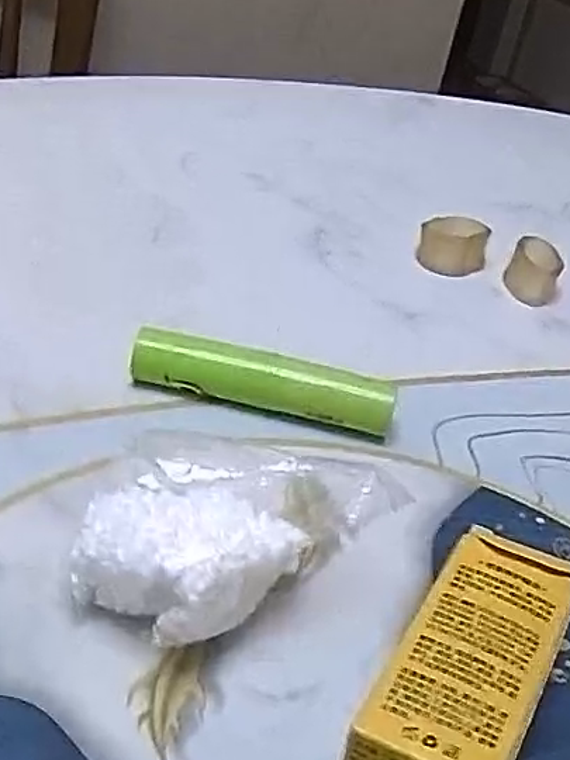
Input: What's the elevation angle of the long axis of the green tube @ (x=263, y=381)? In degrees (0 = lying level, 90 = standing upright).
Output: 0 deg
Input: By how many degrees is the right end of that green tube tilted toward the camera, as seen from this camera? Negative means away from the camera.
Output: 5
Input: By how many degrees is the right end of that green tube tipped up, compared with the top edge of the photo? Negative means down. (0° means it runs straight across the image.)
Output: -14
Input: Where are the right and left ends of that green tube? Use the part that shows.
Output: (x=393, y=414) and (x=133, y=350)
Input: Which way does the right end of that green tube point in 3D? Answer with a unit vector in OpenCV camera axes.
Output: [0.97, 0.25, -0.07]
